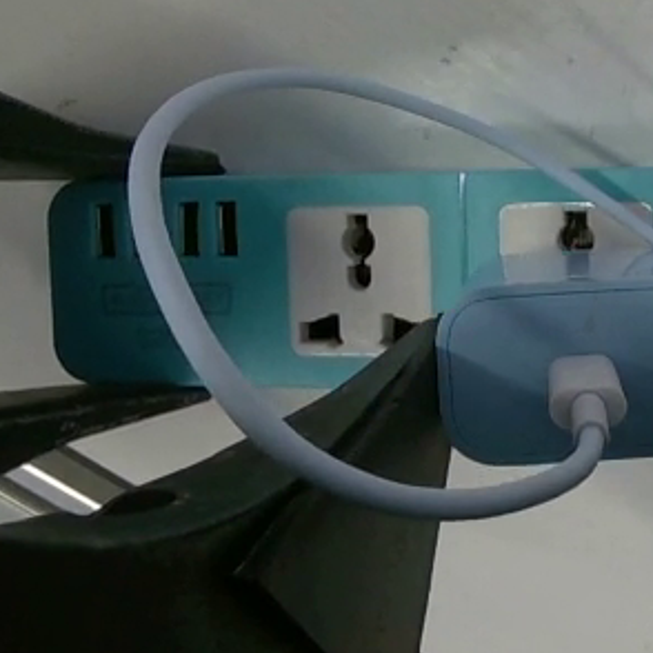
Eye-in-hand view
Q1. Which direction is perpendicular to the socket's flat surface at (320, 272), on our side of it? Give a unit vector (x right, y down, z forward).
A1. [-0.44, 0.19, -0.88]

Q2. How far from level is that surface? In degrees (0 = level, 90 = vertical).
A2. 16°

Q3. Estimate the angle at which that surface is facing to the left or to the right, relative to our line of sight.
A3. 27° to the left

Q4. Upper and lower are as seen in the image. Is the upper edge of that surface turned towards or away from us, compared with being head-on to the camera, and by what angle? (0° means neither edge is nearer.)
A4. 9° towards us

